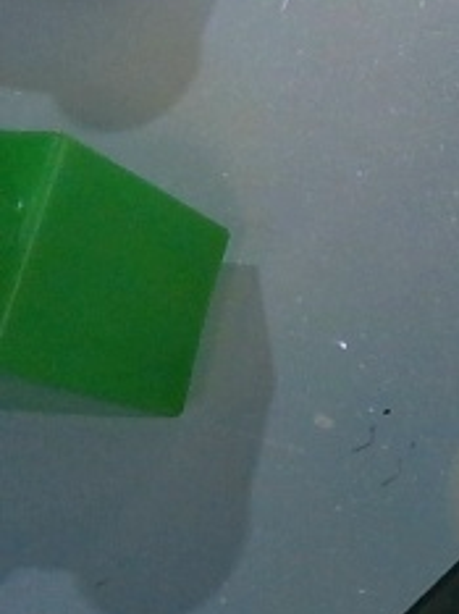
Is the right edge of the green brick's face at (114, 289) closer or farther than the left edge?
farther

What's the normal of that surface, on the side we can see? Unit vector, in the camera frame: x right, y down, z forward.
(0.86, 0.09, -0.50)

